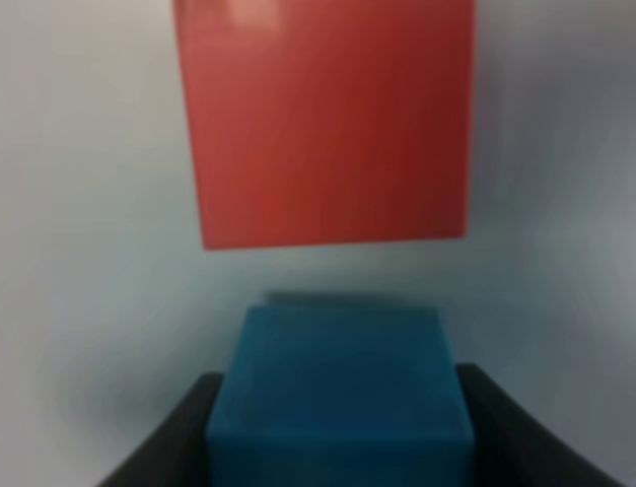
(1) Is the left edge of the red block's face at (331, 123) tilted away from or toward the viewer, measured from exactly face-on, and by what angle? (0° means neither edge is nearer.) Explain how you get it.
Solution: Normal (right, down, forward): x=-0.01, y=0.32, z=-0.95
Result: 1° toward
